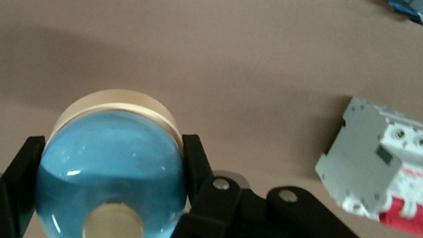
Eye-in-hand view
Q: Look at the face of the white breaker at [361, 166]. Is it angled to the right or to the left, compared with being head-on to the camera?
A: to the left
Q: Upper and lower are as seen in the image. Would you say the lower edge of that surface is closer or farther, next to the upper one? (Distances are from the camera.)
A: closer
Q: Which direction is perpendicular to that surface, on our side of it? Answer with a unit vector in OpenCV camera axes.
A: [-0.88, -0.21, -0.44]
